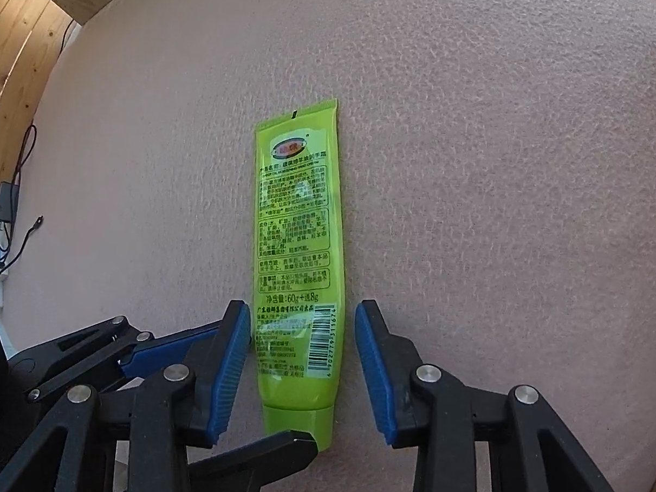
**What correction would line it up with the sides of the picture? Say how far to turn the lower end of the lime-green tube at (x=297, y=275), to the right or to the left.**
0 deg.

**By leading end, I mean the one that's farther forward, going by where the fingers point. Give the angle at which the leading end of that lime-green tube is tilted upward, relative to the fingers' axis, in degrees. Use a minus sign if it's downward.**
56

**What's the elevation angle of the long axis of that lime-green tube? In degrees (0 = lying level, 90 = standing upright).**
6 deg.

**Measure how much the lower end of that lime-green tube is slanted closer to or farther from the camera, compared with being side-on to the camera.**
13 deg closer.

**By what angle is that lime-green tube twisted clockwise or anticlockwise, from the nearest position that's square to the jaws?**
1 deg anticlockwise.

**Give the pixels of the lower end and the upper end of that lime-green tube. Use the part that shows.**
(x=299, y=450) and (x=296, y=99)

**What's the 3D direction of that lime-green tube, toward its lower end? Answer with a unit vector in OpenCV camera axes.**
[0.03, 0.97, -0.25]

